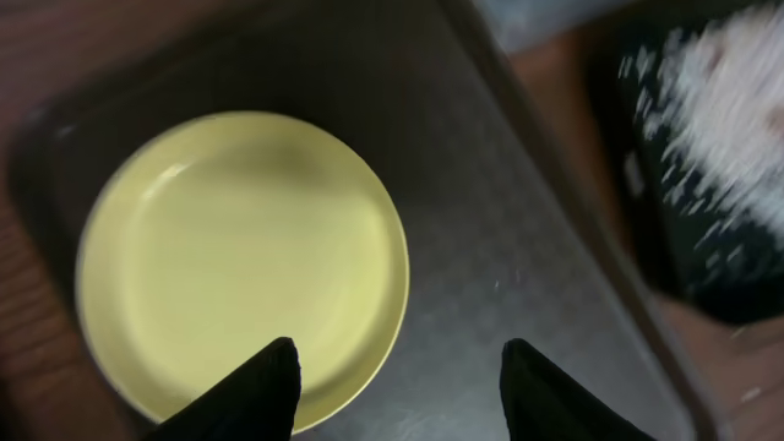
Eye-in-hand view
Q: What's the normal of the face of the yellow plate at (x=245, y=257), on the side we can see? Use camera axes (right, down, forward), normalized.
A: (0.02, -0.06, -1.00)
